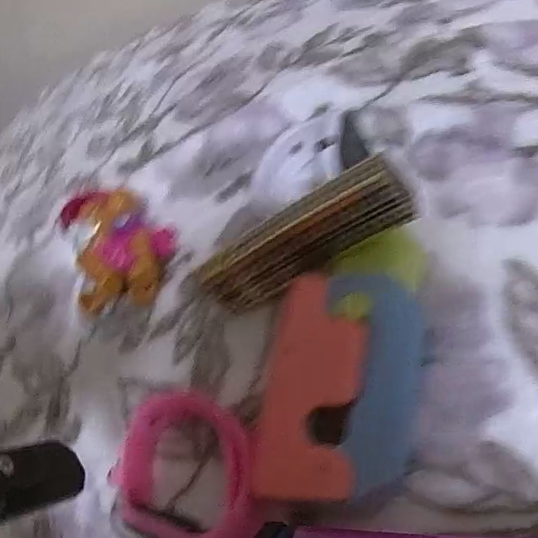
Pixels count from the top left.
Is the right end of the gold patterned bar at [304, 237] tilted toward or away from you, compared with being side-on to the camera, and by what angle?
Toward by 28 degrees.
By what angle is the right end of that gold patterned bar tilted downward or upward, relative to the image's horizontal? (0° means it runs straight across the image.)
Up by 31 degrees.
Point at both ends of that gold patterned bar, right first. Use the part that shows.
[405, 180] and [207, 300]
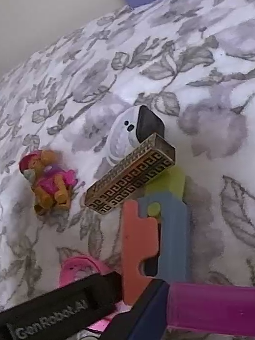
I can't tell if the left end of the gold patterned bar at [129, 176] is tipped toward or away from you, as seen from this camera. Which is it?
Away.
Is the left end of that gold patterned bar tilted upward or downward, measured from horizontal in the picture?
Down.
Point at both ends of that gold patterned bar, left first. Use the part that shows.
[89, 210] and [170, 143]
